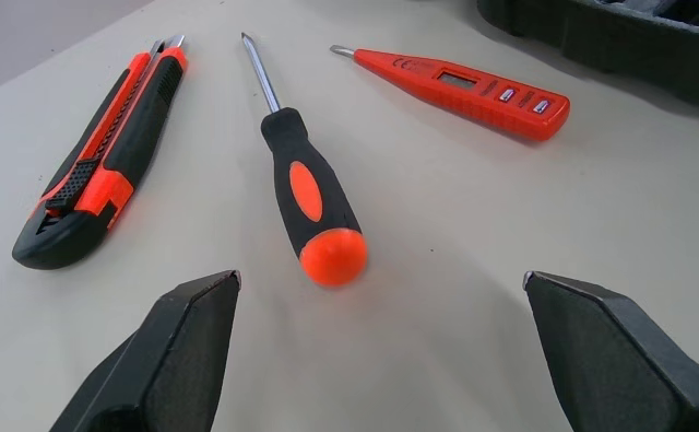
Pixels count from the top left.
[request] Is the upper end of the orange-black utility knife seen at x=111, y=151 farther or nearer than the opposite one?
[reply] farther
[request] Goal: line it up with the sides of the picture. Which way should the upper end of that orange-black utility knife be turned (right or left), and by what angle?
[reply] turn it 29 deg left
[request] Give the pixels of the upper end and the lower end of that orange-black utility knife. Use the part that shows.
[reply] x=179, y=32 and x=43, y=273
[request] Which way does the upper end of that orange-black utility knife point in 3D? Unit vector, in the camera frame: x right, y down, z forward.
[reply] [0.09, -0.77, 0.63]
